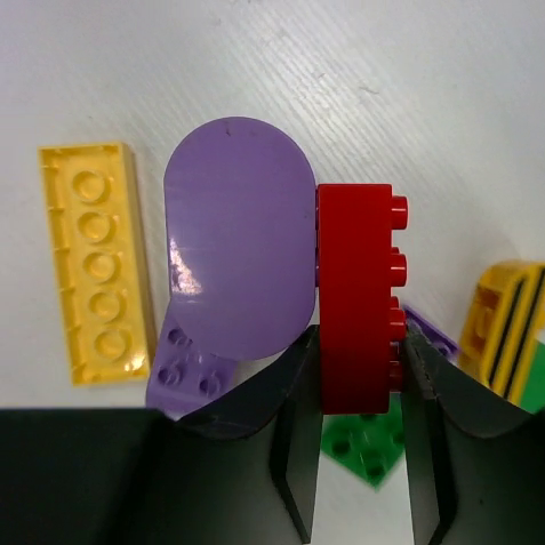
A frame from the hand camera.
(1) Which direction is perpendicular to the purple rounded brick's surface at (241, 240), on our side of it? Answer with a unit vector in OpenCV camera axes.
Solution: [-0.16, 0.17, -0.97]
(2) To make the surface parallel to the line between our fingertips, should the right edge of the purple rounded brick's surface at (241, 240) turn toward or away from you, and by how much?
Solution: turn it toward me by 3 degrees
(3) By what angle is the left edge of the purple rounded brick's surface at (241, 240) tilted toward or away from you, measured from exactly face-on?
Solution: away from me by 13 degrees
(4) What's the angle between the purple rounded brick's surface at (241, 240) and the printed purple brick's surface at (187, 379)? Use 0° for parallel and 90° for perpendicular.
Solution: 4 degrees
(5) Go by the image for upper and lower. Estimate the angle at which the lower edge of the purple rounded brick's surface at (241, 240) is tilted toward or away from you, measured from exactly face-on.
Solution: away from me by 6 degrees
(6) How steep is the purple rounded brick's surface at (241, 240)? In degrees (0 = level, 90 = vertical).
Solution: 7 degrees
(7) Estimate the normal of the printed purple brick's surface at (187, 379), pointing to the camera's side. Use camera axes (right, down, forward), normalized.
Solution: [-0.18, 0.10, -0.98]
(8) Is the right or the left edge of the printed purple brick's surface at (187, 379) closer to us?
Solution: the right edge
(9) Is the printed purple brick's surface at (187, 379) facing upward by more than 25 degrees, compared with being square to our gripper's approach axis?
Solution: yes
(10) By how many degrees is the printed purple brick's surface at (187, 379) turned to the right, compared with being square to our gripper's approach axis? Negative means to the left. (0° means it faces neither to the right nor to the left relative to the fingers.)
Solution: 2
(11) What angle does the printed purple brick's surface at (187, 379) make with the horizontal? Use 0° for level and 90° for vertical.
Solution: 6 degrees
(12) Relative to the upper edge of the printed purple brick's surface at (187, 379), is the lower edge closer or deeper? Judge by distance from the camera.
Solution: deeper
